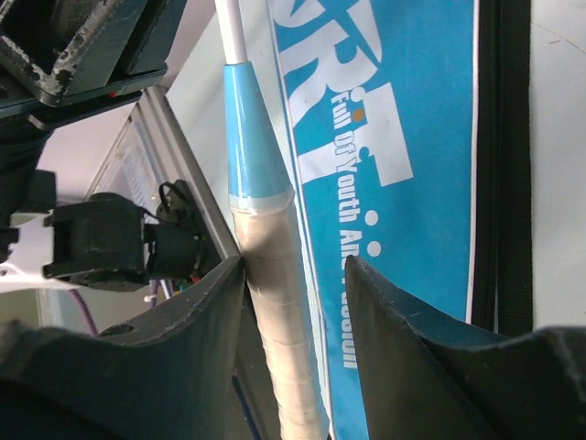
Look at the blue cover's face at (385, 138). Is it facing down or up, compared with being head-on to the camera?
Up.
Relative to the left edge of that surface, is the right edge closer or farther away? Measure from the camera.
Closer.
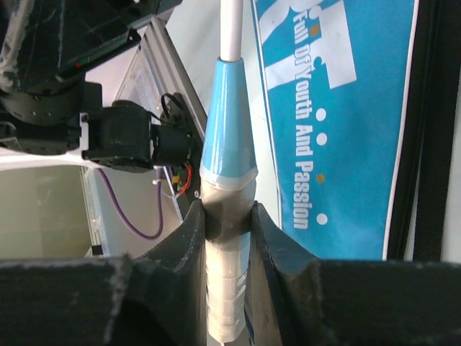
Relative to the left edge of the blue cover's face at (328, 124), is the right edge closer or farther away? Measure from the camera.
Closer.
